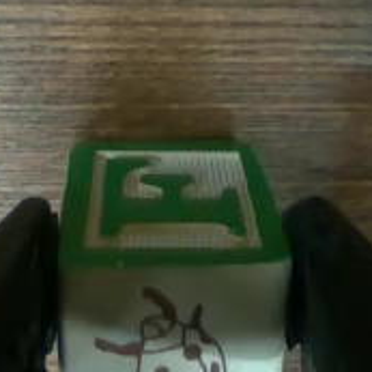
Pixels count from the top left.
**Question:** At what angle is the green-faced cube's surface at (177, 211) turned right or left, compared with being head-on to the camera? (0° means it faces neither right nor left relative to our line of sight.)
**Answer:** Right by 3 degrees

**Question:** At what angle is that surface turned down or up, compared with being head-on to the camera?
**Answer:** Up by 56 degrees

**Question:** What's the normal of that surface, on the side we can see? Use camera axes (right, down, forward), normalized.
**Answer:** x=0.03, y=-0.85, z=-0.53

